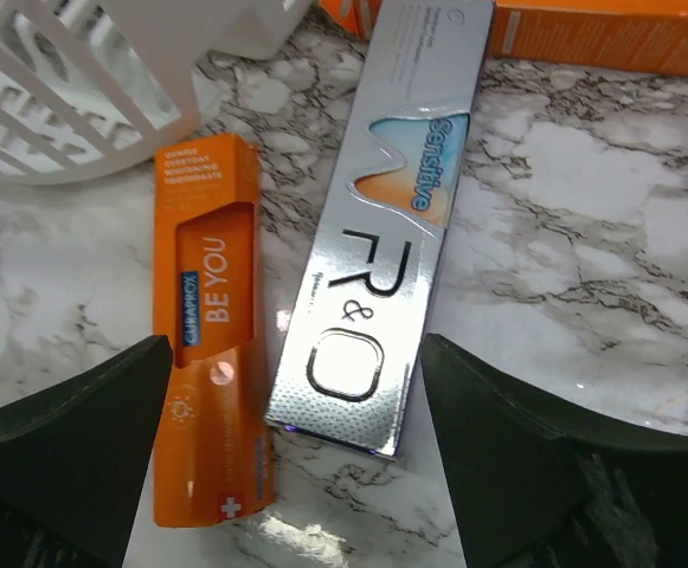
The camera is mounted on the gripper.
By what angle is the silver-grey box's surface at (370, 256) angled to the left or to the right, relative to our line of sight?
to the left by 4°
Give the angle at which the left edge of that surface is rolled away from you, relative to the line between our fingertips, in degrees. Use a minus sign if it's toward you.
10
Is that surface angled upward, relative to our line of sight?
yep
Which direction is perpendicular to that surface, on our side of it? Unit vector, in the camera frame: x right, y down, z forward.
(-0.12, -0.27, -0.96)
